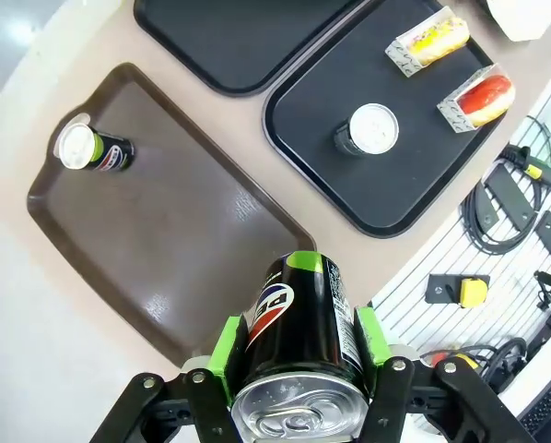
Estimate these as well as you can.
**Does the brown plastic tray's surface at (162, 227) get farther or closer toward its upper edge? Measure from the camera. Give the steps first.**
Normal (right, down, forward): (-0.02, 0.16, -0.99)
Result: Closer.

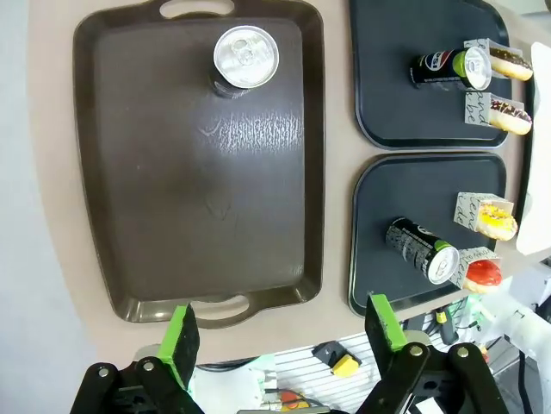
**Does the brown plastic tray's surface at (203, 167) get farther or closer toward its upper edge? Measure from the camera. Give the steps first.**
Normal (right, down, forward): (0.22, 0.29, -0.93)
Result: Closer.

